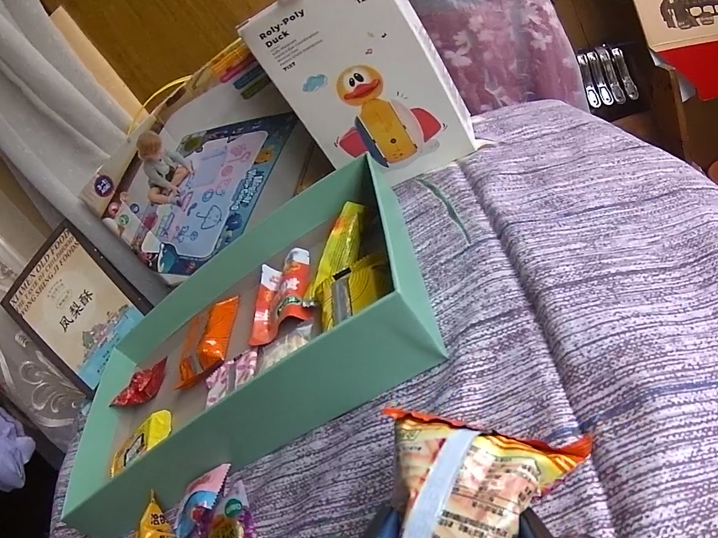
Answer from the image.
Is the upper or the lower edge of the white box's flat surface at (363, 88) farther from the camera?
lower

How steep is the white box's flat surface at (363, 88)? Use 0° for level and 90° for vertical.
88 deg

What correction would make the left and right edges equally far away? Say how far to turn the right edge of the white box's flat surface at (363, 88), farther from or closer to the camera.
turn it farther from the camera by 7 deg

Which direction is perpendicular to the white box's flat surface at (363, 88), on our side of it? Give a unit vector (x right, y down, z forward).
[-0.09, 0.61, -0.79]

